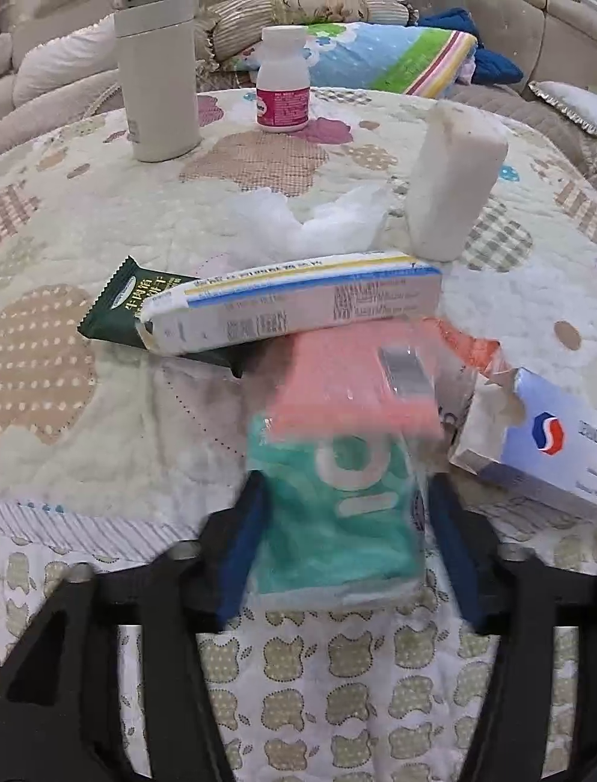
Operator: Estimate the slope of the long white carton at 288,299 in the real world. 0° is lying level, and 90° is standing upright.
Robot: 7°
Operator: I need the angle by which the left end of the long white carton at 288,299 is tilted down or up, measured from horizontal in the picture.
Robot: 10° down
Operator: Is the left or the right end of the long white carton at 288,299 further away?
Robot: The right end
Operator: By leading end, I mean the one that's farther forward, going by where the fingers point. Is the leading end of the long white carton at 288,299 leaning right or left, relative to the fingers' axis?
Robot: Right
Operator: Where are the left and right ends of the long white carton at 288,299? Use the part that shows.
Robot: 136,331 and 442,278
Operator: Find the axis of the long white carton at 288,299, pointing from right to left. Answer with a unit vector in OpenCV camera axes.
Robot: [-0.93, 0.24, -0.26]
